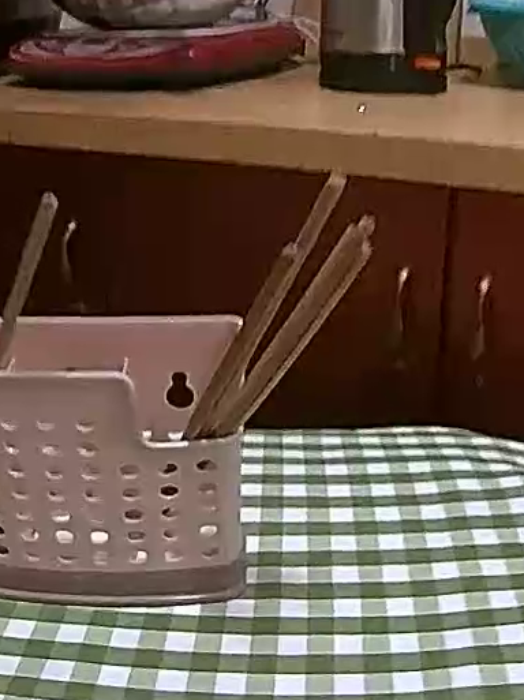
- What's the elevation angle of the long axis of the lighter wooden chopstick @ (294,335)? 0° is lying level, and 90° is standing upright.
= 57 degrees
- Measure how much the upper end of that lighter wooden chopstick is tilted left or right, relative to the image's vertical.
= right by 36 degrees
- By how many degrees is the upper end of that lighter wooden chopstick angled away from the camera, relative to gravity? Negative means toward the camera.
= -20
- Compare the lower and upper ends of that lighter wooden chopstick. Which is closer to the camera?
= upper
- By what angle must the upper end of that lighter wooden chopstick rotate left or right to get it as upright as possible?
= turn it left by 28 degrees
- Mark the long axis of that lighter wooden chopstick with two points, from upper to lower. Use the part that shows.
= (375,220) and (210,450)
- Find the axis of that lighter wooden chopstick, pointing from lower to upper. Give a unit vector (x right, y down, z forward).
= [0.44, -0.63, -0.65]
